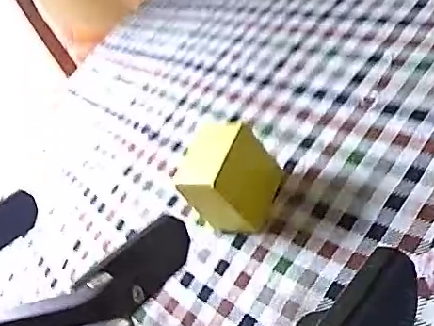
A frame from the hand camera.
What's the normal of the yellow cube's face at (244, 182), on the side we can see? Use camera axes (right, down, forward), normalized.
[0.65, 0.04, -0.76]
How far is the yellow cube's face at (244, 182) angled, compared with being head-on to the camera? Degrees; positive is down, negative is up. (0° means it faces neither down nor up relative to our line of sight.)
4
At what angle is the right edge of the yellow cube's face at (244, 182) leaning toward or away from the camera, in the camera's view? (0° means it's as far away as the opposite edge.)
43 degrees away from the camera
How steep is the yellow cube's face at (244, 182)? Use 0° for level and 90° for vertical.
87 degrees
